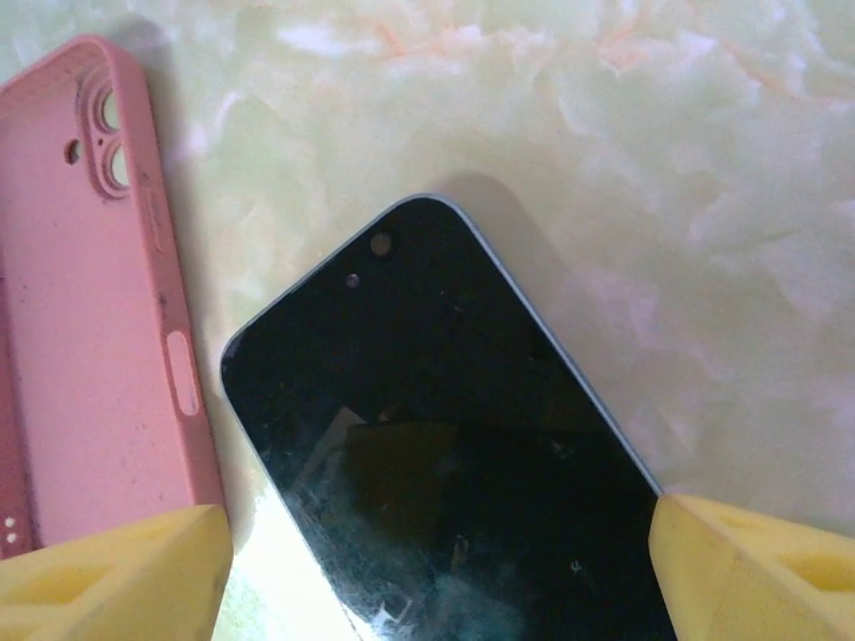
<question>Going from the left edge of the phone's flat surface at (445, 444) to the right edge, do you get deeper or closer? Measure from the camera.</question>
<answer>Closer.</answer>
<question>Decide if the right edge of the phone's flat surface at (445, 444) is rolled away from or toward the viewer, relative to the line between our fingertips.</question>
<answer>Toward the viewer.</answer>
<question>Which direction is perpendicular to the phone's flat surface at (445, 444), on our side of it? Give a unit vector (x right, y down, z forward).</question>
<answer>(-0.32, -0.01, -0.95)</answer>
